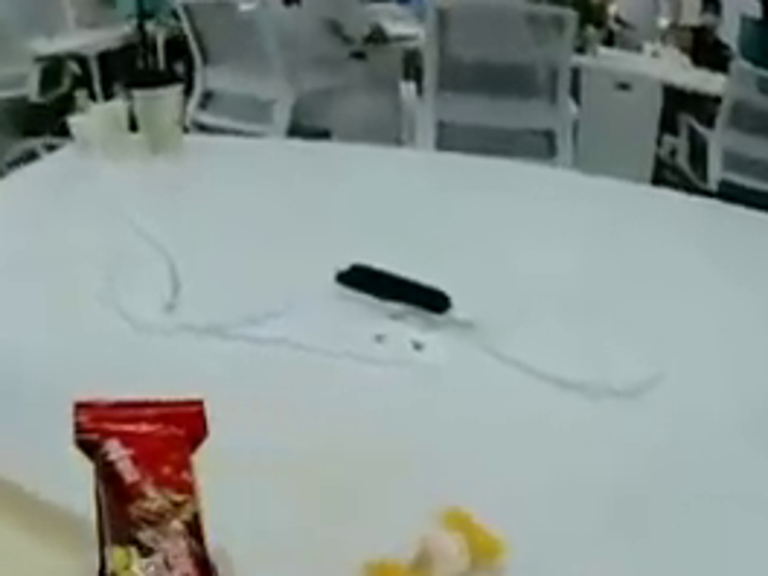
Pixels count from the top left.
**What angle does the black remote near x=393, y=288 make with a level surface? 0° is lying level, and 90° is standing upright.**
0 deg.

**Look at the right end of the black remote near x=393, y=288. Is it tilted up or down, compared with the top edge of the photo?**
Down.

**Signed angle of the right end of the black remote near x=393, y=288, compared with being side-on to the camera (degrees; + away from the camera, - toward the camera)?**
-20

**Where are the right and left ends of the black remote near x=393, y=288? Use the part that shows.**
x=450, y=306 and x=336, y=271

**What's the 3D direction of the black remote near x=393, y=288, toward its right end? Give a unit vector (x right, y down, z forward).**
x=0.90, y=0.26, z=-0.35

